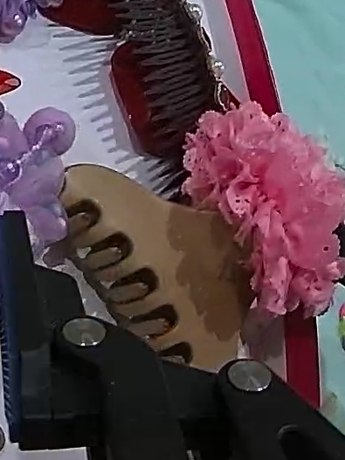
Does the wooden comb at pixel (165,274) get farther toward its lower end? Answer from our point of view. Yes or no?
yes
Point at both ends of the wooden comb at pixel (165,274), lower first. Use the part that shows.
(265,375) and (64,171)
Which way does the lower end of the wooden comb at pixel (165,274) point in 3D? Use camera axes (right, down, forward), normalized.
[0.67, 0.69, 0.26]
